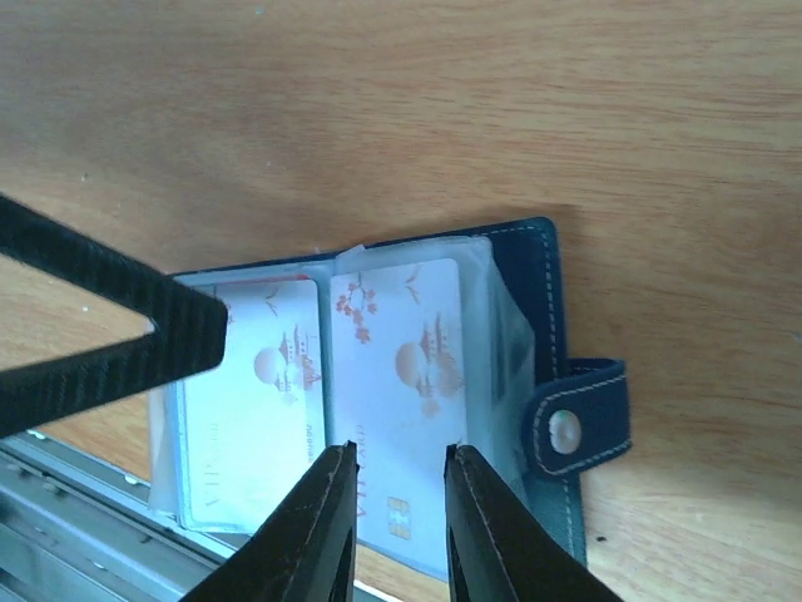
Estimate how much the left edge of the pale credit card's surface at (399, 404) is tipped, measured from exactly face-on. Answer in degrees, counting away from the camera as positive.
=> 38
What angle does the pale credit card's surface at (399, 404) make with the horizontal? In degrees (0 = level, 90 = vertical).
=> 16°
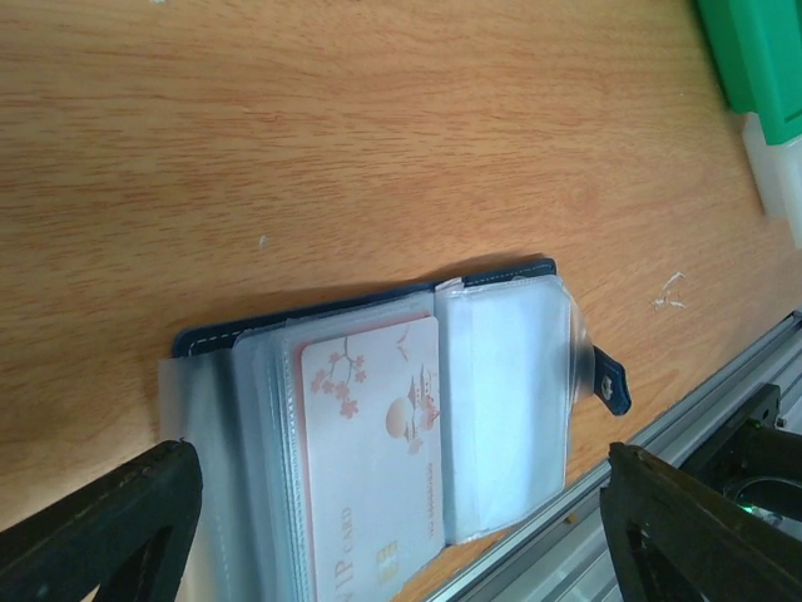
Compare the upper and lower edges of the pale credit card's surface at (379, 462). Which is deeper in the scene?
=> The lower edge
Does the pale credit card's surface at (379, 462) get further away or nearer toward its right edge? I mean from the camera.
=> Further away
